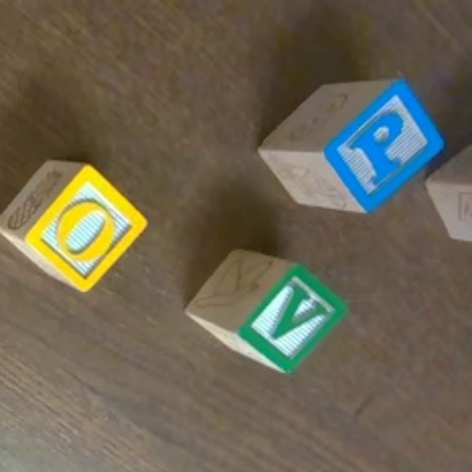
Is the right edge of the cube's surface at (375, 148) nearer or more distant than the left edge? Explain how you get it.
Normal (right, down, forward): [0.57, 0.17, -0.80]
Result: more distant
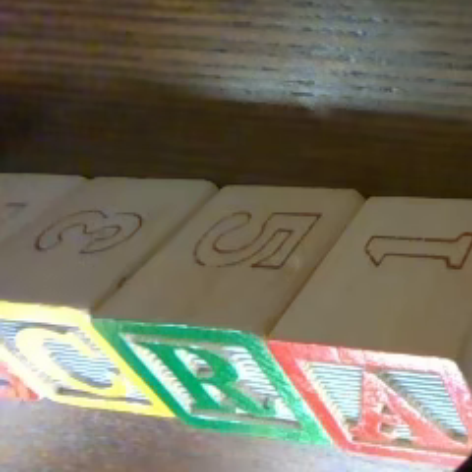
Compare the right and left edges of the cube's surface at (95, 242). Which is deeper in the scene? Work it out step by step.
Normal (right, down, forward): [-0.37, -0.74, -0.56]
Result: left
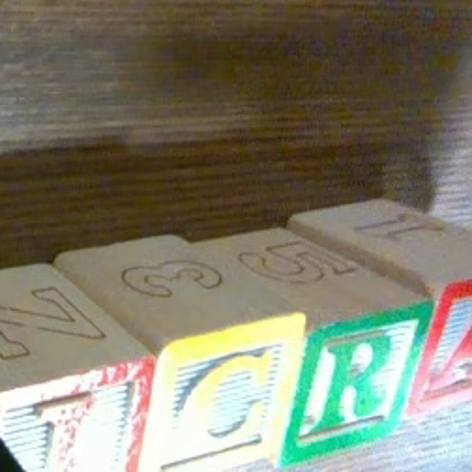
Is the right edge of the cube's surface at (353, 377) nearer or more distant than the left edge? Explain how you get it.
Normal (right, down, forward): [0.70, 0.39, -0.60]
Result: more distant
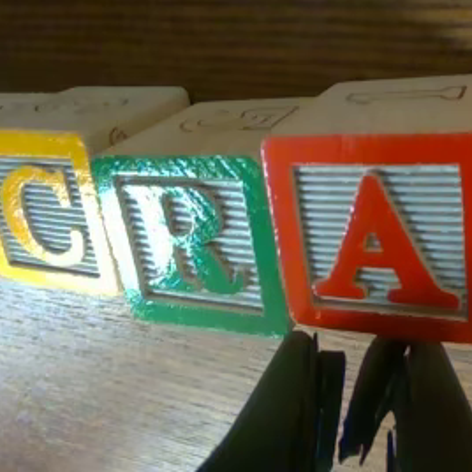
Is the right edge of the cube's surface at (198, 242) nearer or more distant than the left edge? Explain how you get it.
Normal (right, down, forward): [-0.46, 0.48, -0.75]
Result: nearer
